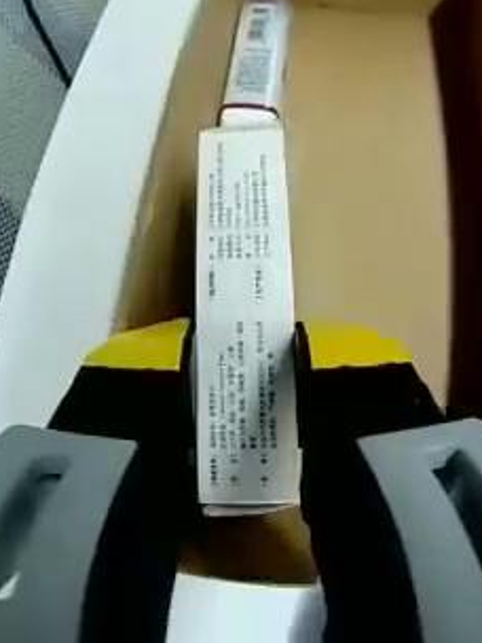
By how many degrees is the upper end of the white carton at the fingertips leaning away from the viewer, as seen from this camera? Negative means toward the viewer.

10

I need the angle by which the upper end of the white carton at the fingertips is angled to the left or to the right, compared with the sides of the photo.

1 deg to the left

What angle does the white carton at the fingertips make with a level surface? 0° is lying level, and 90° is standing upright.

2 deg

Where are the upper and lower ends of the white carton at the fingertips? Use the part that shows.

(x=240, y=126) and (x=250, y=515)

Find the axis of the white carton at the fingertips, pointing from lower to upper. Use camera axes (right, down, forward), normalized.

x=-0.02, y=-0.99, z=0.15

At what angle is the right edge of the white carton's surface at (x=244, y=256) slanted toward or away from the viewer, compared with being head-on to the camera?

2 deg toward the viewer

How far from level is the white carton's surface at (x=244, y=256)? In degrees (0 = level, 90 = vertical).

3 deg

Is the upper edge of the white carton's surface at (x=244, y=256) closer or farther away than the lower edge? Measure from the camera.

Farther away

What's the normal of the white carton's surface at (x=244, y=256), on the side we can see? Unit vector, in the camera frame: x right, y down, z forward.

x=-0.04, y=-0.12, z=-0.99

